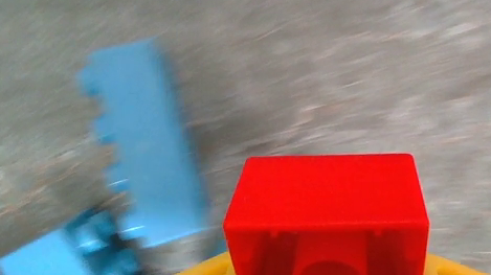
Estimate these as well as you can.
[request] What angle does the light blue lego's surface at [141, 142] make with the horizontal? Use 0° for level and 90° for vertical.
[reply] 0°
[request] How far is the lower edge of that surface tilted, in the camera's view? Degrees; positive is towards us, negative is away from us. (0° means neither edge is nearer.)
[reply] -3
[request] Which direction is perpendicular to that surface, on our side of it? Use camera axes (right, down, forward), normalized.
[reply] [0.06, 0.05, -1.00]
